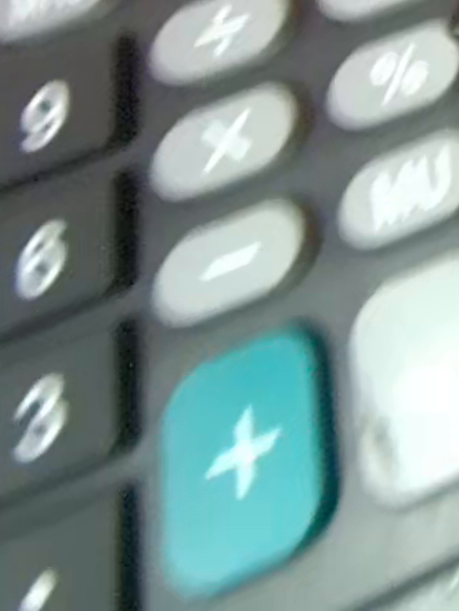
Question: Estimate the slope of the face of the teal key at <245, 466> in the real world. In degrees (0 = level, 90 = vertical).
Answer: 7°.

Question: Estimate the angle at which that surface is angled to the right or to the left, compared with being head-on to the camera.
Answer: Left by 36°.

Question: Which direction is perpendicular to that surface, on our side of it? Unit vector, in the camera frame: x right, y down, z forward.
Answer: [-0.60, -0.01, -0.80]

